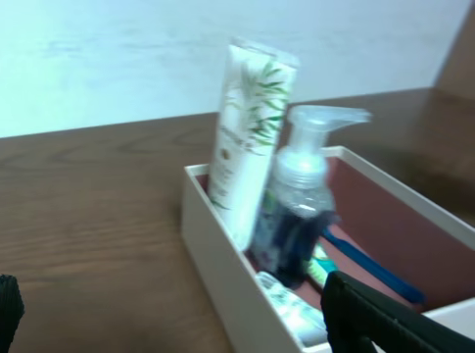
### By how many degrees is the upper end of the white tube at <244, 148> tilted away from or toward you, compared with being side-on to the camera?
27° toward

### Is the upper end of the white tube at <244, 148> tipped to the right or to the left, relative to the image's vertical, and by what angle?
11° right

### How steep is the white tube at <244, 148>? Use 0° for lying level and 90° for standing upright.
87°

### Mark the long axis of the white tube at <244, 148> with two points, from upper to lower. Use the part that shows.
<265, 41> and <225, 247>

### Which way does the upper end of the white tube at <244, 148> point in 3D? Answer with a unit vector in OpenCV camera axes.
(0.16, -0.86, -0.49)

